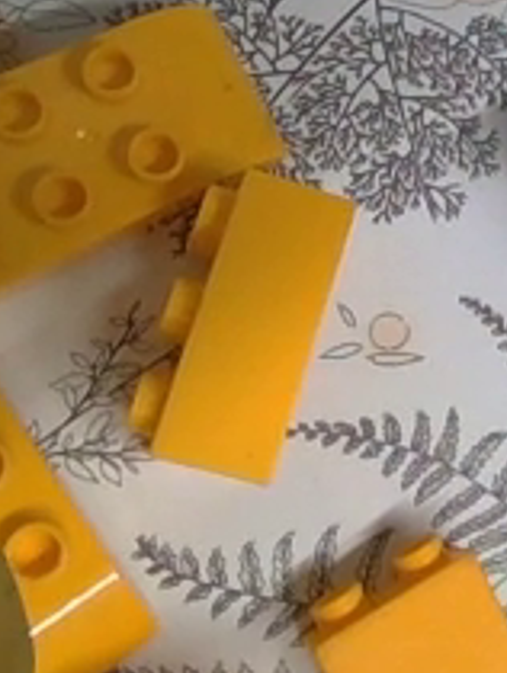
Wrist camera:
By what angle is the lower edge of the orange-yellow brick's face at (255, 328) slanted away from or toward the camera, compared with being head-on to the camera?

toward by 4°

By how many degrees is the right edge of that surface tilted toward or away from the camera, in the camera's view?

away by 6°

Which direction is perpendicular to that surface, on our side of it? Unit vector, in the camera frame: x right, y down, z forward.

x=0.10, y=-0.07, z=-0.99

